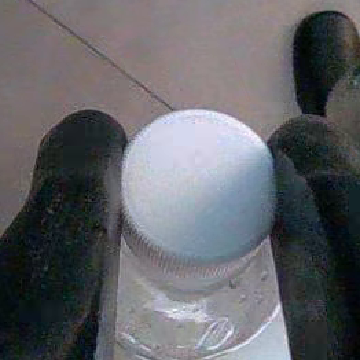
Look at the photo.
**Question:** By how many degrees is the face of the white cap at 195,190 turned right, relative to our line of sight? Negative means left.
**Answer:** 9

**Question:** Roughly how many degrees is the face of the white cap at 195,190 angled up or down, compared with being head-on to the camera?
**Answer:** 12 degrees up

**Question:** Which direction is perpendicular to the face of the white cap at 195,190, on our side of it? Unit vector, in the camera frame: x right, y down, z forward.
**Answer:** (0.13, -0.22, -0.97)

